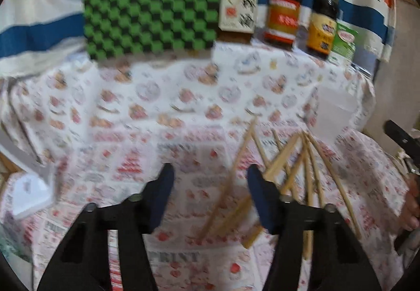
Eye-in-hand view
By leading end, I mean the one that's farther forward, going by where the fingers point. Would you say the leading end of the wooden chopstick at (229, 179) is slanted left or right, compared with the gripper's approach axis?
right

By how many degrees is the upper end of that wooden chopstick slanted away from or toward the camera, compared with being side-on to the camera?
43° away from the camera

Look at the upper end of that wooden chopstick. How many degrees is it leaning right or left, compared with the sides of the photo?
24° right

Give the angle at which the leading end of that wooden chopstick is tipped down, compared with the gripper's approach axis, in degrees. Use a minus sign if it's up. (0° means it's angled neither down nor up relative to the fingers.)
-20

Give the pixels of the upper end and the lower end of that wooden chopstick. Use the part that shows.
(254, 116) and (200, 240)

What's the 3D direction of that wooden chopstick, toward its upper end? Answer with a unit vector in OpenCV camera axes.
(0.40, -0.61, 0.68)

